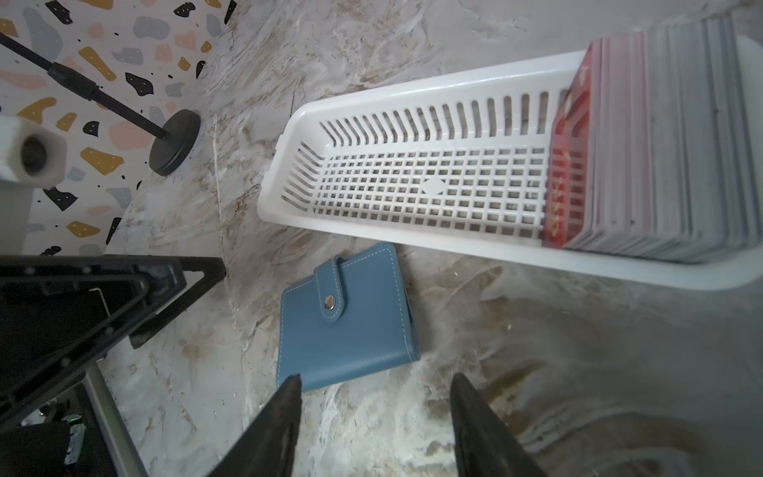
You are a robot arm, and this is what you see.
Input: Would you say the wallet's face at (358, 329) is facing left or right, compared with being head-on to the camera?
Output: Left
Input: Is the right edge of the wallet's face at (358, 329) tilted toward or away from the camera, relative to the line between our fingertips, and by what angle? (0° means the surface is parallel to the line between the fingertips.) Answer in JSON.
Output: {"direction": "toward", "degrees": 28}
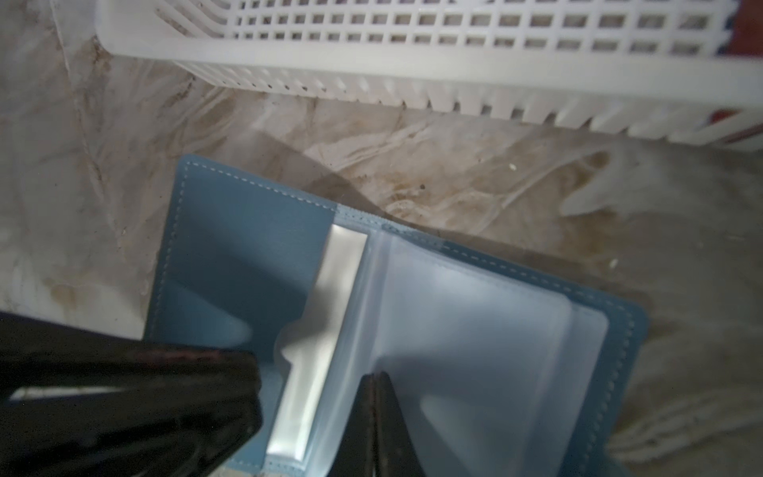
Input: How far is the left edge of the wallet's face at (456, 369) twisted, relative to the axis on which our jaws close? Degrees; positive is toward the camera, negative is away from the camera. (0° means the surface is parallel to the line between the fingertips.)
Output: -20
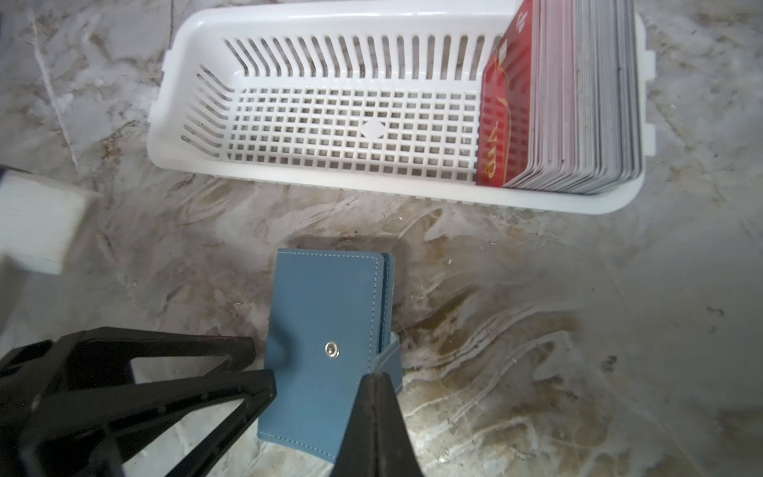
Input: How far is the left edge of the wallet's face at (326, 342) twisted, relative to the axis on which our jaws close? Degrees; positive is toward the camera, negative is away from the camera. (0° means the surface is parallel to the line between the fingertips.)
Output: -18
